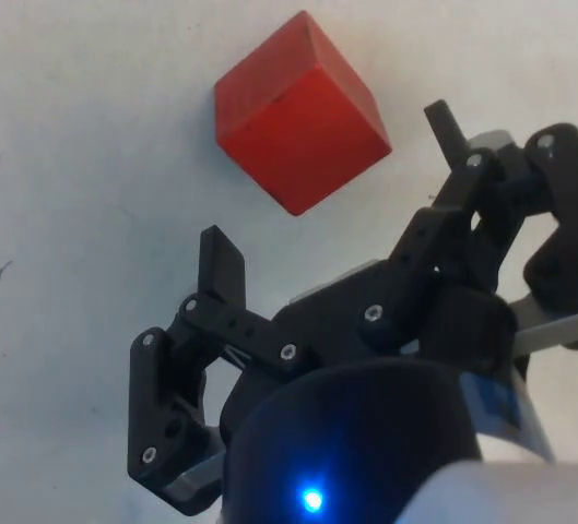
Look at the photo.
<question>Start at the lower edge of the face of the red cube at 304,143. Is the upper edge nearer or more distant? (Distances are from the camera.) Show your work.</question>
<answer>Normal (right, down, forward): [0.07, 0.67, -0.74]
Result: nearer</answer>
